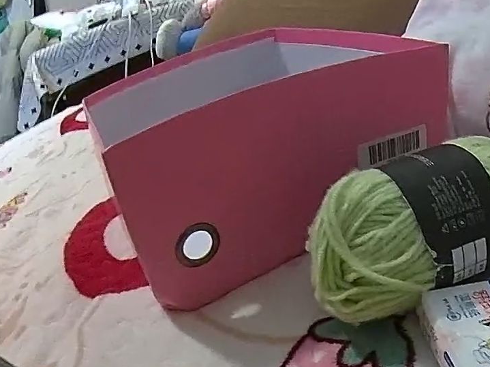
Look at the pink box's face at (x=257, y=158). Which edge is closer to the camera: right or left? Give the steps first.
Normal (right, down, forward): (0.33, 0.28, -0.90)
Result: the left edge
